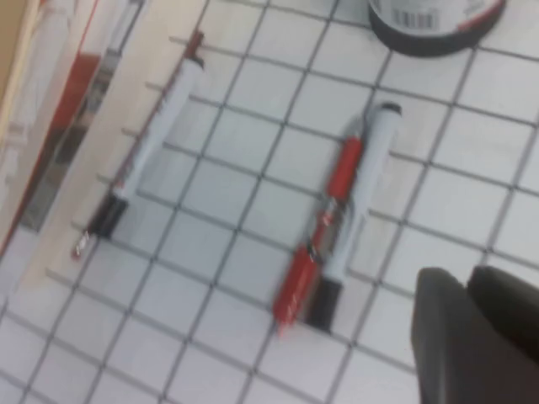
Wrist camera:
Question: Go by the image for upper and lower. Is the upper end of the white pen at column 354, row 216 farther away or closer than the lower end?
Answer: farther away

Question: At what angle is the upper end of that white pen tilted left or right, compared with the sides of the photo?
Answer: 20 deg right

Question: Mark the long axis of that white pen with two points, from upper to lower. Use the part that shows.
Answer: column 395, row 103 and column 315, row 327

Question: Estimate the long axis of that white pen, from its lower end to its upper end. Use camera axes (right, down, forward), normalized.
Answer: [0.36, -0.91, 0.20]

